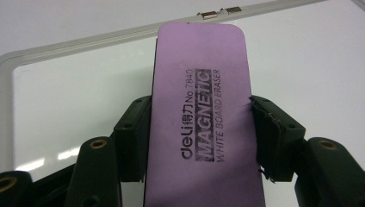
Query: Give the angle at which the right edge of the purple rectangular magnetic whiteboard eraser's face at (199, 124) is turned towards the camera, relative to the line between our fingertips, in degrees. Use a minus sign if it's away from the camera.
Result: -4
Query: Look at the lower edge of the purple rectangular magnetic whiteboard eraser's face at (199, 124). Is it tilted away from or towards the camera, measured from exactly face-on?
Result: towards the camera
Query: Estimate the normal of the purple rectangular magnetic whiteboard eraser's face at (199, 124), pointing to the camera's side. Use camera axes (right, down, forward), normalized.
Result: (0.06, -0.36, -0.93)
